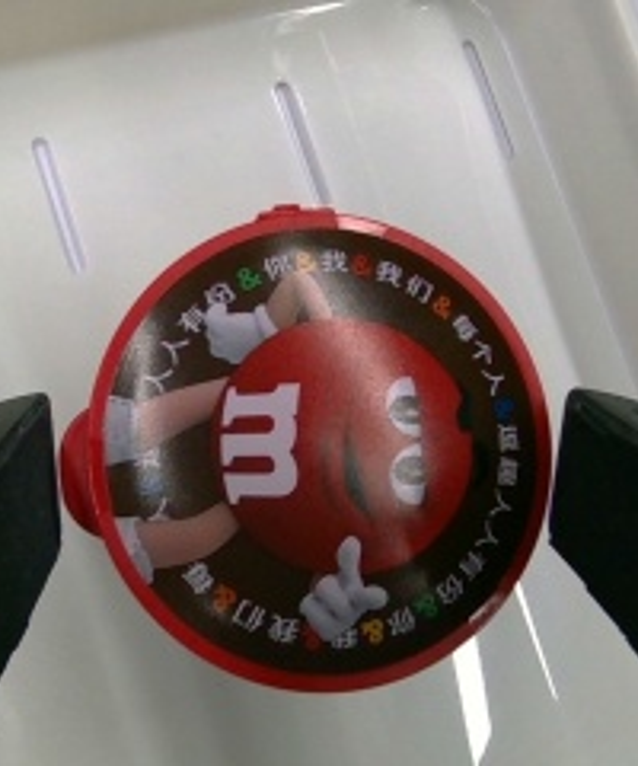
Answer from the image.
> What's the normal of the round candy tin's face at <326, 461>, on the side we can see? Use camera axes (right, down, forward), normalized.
[0.21, -0.10, -0.97]
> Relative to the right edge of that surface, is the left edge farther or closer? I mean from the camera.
Closer.
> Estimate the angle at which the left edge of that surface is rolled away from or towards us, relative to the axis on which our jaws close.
6 degrees towards us.
